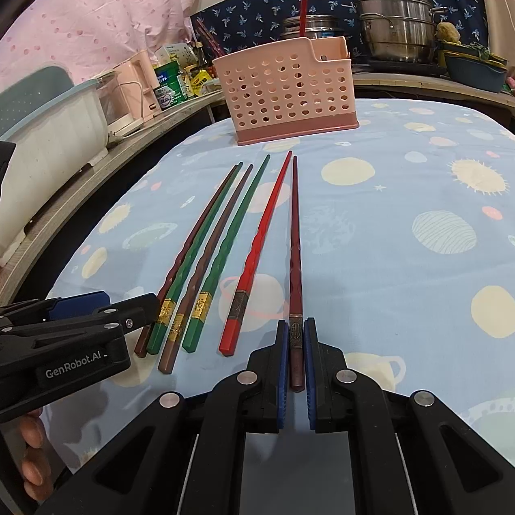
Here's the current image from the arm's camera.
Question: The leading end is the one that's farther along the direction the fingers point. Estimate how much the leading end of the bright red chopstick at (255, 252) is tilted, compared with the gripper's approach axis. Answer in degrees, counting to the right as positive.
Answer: 8

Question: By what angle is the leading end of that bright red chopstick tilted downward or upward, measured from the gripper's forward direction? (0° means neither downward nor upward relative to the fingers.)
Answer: Up by 35 degrees

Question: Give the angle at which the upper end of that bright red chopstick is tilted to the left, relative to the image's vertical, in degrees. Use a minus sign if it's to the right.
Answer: -18

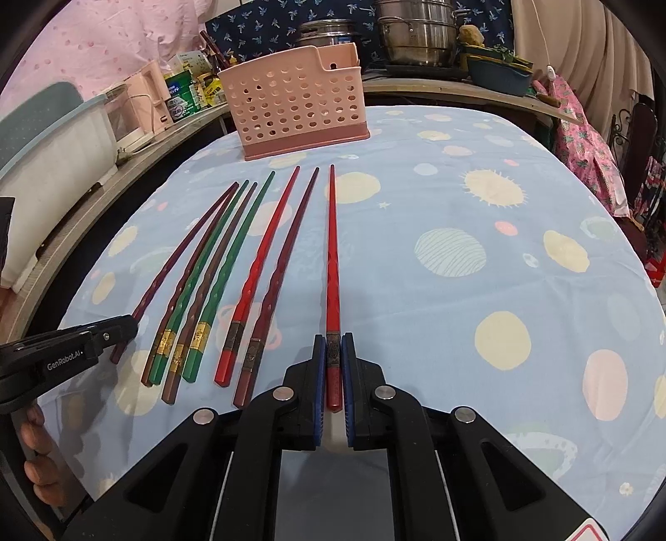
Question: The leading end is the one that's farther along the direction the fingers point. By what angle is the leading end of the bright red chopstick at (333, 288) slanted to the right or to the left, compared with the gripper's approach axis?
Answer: Left by 1 degree

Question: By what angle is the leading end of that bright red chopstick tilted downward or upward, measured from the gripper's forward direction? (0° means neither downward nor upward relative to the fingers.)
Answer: Up by 33 degrees

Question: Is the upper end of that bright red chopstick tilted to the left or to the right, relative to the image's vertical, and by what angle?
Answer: 0 degrees

